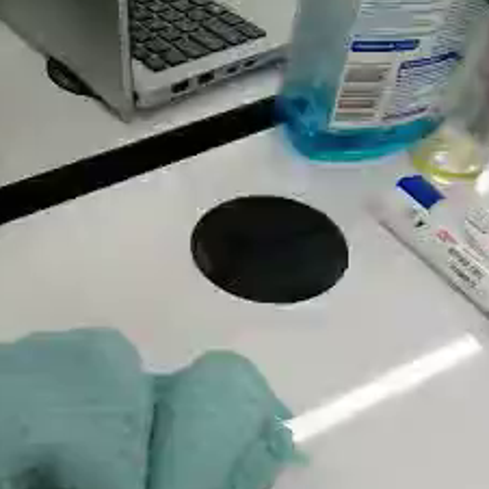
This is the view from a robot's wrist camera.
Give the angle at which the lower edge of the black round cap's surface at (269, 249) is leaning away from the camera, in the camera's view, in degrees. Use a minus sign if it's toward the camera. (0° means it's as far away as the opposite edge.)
-50

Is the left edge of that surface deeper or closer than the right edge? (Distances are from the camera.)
closer

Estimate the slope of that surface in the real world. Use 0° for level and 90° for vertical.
1 deg

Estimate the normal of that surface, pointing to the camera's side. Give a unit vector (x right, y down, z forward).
x=0.13, y=-0.76, z=-0.64

